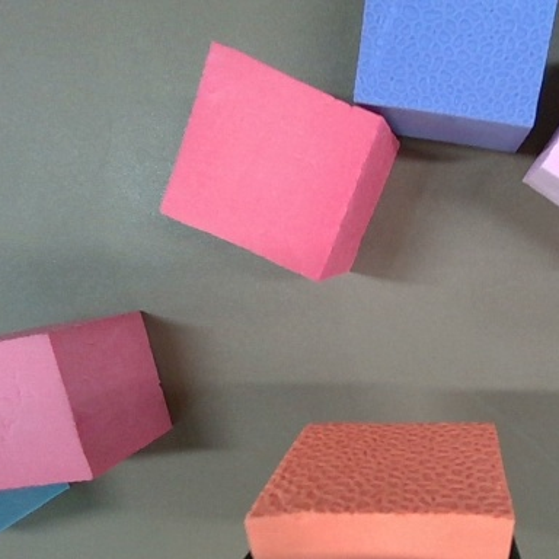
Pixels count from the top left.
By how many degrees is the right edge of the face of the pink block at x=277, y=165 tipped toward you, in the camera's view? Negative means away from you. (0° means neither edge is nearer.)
18
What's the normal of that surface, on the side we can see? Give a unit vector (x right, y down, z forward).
[-0.30, 0.08, -0.95]
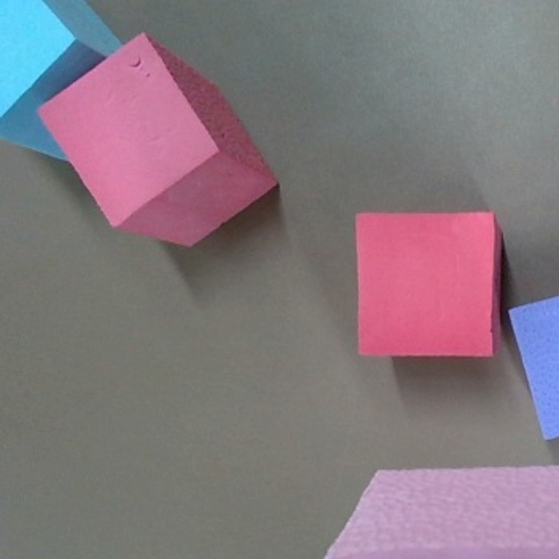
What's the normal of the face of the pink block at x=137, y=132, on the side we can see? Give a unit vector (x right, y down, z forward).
[-0.39, -0.06, -0.92]
